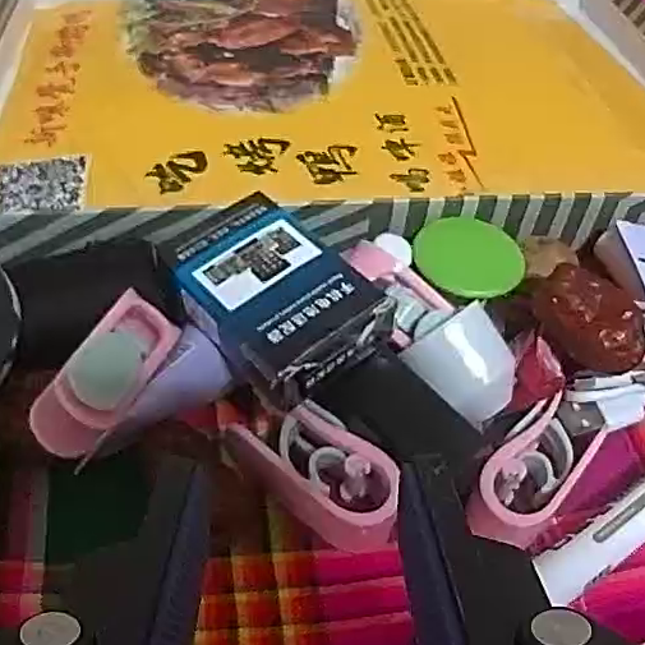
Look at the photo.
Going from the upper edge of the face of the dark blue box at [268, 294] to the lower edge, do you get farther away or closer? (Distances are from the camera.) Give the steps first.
Normal (right, down, forward): x=-0.02, y=-0.61, z=-0.79
Result: closer

